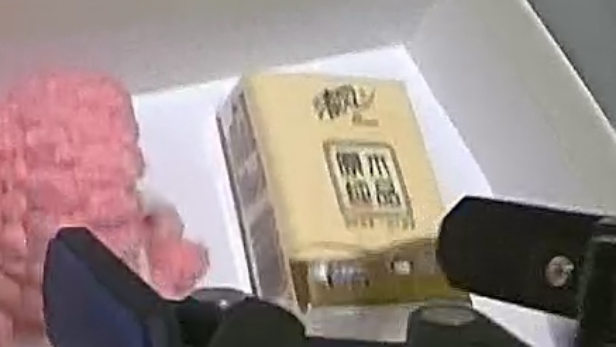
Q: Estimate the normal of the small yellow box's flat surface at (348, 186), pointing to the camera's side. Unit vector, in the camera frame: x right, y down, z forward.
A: [0.42, -0.53, -0.74]
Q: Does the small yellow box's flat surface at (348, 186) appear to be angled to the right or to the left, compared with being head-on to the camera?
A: To the right.
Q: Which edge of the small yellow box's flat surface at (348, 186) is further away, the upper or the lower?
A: The upper edge.
